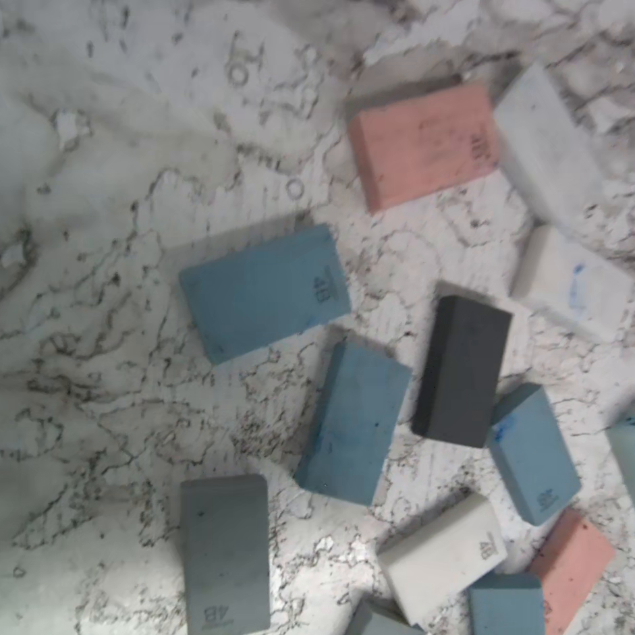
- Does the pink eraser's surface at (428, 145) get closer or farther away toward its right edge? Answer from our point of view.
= farther away
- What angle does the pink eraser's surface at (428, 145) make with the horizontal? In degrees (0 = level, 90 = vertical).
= 0 deg
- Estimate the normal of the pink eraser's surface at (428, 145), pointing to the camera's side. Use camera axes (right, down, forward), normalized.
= [0.33, -0.03, -0.95]
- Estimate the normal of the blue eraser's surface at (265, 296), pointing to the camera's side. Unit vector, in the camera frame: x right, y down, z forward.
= [0.33, 0.01, -0.95]
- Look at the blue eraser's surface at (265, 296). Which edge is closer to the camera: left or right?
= left
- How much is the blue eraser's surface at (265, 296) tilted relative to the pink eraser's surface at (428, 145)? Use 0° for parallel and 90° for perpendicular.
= 3 deg
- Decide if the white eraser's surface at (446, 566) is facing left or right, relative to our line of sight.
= right
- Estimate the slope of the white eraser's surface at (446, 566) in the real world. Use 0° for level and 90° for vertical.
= 1 deg
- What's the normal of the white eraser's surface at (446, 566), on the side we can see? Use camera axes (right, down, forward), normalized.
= [0.33, -0.01, -0.94]
